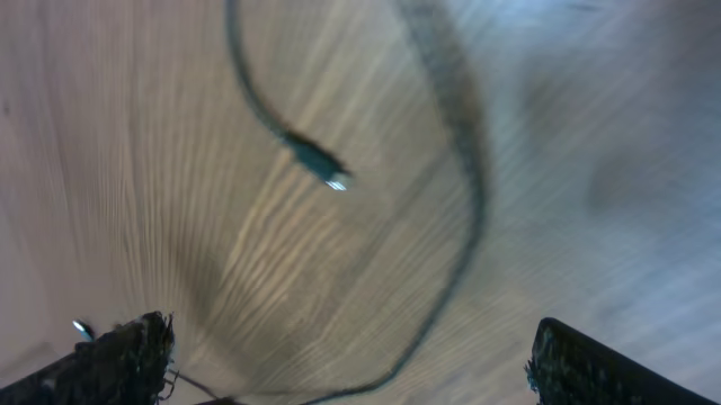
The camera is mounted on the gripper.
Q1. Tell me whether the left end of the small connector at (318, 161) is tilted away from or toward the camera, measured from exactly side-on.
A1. Away.

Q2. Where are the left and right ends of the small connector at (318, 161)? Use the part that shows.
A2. (287, 134) and (348, 187)

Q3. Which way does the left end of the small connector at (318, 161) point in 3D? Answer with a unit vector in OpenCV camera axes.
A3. [-0.75, -0.65, 0.09]

